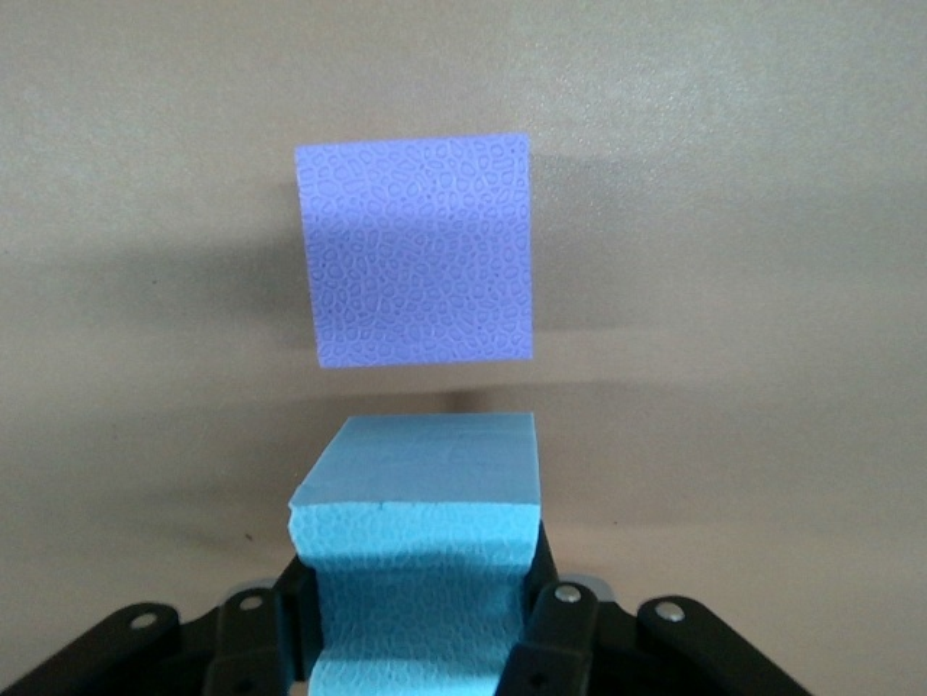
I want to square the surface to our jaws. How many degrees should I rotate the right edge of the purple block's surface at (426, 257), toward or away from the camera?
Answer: turn it 3° away from the camera
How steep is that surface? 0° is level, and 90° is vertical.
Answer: 6°
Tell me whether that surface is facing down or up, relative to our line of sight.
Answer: down
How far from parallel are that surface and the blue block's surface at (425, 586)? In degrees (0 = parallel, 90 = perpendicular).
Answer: 9°
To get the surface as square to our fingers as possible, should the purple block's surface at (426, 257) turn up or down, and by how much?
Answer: turn it 14° up
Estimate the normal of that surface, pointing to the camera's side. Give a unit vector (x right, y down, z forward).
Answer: [-0.05, 0.35, -0.93]
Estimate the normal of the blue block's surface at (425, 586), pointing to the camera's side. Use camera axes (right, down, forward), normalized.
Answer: [-0.05, 0.20, -0.98]
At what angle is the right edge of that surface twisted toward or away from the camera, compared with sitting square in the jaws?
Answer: 3° toward the camera
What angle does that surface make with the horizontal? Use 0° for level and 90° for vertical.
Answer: 4°
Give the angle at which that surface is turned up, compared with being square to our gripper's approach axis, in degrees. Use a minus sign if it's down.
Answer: -5
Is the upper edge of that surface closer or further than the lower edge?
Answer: closer
